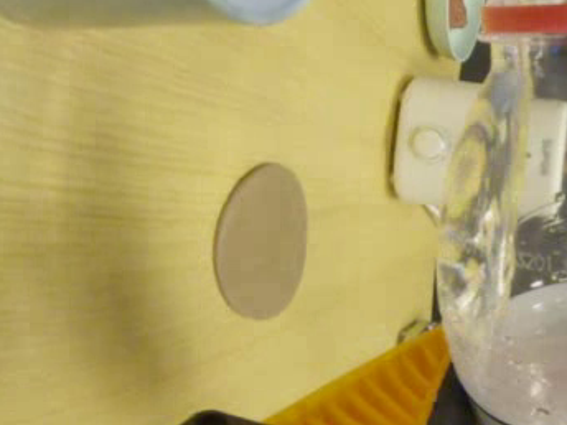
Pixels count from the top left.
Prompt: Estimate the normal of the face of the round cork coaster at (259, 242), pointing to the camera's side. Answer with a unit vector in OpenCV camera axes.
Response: (0.86, 0.15, -0.49)

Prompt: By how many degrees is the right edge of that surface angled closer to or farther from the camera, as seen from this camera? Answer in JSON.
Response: {"direction": "farther", "degrees": 58}

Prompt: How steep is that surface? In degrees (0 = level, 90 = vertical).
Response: 0 degrees

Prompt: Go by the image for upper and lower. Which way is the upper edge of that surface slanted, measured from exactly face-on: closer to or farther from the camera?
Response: Closer

